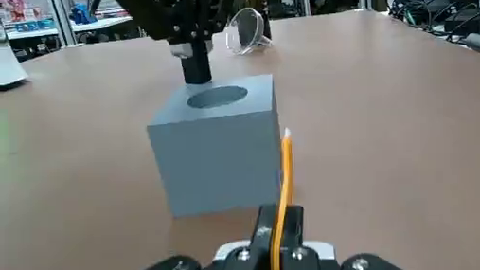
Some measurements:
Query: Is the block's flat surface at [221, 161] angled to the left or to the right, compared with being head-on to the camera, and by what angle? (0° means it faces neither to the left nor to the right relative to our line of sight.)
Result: Left by 8°
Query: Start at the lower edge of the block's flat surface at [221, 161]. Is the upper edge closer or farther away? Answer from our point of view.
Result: Closer
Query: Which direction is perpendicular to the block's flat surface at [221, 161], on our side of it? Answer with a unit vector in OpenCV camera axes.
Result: (-0.07, 0.47, -0.88)
